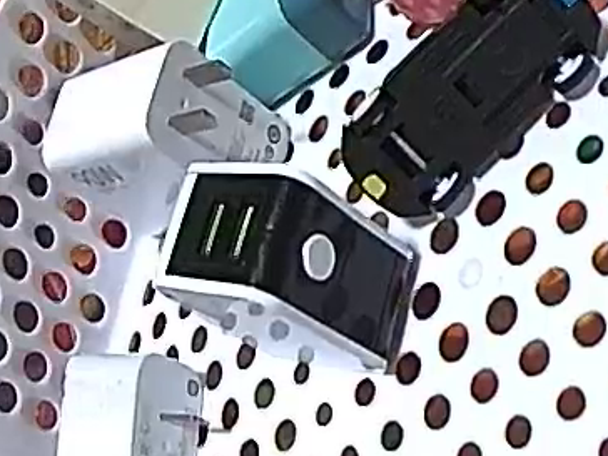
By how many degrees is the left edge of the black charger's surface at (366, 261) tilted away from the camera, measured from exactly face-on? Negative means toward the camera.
-41
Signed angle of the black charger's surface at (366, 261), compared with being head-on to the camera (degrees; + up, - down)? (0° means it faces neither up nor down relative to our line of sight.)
-2
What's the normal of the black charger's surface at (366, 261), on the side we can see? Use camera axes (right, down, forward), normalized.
x=0.61, y=0.01, z=-0.79
